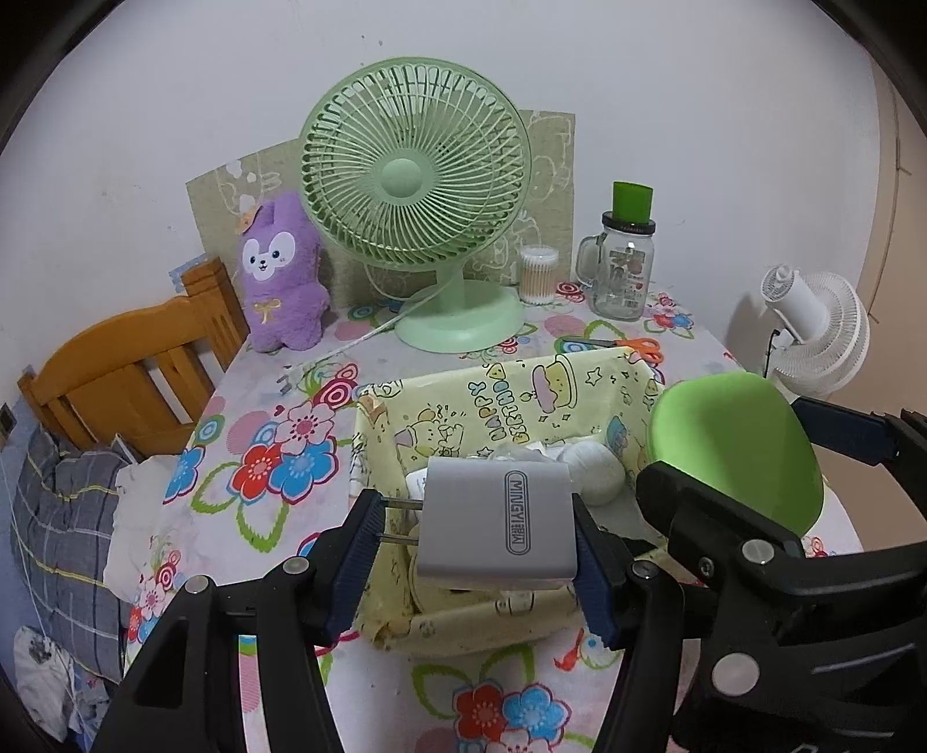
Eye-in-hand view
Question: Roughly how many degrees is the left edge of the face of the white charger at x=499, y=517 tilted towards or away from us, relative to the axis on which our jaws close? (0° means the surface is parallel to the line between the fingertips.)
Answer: 0 degrees.

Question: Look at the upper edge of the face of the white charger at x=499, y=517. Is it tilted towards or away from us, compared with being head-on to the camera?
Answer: Away from us.

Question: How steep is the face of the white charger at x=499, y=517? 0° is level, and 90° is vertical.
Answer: 11 degrees.

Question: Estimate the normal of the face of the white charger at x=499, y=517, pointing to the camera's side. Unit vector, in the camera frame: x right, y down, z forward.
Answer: x=0.01, y=-0.66, z=-0.75

